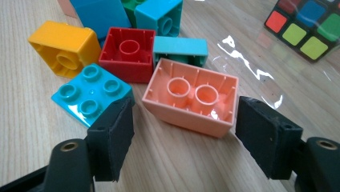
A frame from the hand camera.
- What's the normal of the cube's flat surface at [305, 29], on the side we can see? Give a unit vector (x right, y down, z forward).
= x=-0.84, y=0.43, z=-0.33
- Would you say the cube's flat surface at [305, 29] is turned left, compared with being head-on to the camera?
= Yes.
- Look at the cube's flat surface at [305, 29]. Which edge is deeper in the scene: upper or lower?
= The lower edge.
